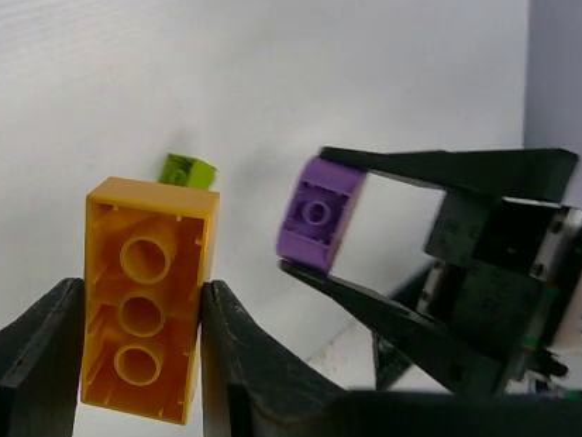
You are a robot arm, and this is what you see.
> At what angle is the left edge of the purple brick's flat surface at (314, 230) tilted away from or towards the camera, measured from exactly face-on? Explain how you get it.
Normal (right, down, forward): x=-0.36, y=-0.12, z=-0.92
Result: away from the camera by 19°
